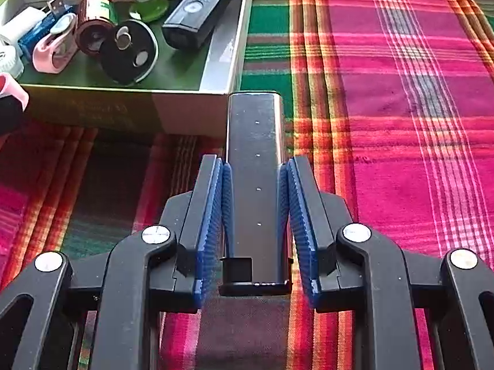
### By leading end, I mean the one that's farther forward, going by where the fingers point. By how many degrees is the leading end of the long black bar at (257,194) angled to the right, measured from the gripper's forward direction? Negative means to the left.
0

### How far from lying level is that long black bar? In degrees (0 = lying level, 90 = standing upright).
3 deg

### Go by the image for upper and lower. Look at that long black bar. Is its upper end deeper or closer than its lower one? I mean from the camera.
deeper

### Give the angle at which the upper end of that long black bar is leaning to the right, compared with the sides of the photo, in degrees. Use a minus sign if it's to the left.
-1

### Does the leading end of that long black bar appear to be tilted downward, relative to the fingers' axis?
nope

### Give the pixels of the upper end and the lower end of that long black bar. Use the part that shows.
(255,92) and (258,295)

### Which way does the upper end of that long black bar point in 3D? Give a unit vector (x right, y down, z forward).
x=0.00, y=-0.91, z=0.40

